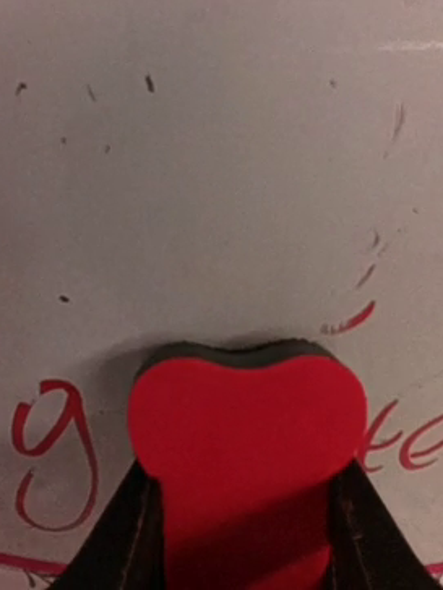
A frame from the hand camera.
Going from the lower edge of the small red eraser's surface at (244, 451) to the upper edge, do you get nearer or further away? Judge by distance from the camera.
Nearer.
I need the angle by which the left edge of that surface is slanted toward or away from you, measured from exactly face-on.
4 degrees toward.
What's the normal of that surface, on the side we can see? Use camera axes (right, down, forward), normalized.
x=0.02, y=0.13, z=-0.99
